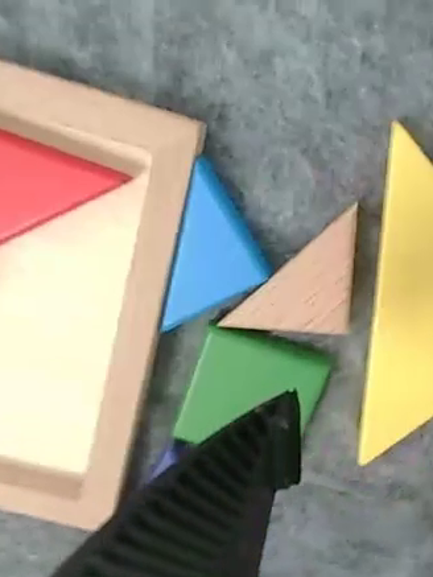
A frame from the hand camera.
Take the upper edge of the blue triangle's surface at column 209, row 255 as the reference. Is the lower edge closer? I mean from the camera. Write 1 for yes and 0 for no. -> 0
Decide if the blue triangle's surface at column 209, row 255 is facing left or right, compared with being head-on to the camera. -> left
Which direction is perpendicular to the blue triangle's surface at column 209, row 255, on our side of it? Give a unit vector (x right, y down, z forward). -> (-0.19, 0.29, -0.94)
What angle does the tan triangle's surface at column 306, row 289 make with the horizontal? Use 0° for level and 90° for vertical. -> 0°
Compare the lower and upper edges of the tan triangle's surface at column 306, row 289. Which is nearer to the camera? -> the upper edge
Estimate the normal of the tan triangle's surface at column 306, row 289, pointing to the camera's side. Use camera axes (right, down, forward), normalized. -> (-0.19, 0.28, -0.94)
